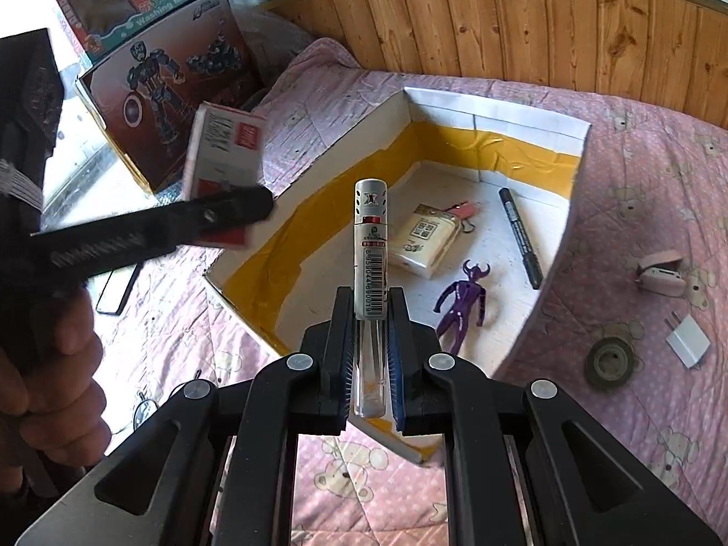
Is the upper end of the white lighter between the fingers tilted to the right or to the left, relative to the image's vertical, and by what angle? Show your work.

Ends: upper column 370, row 178; lower column 370, row 417
Result: 0°

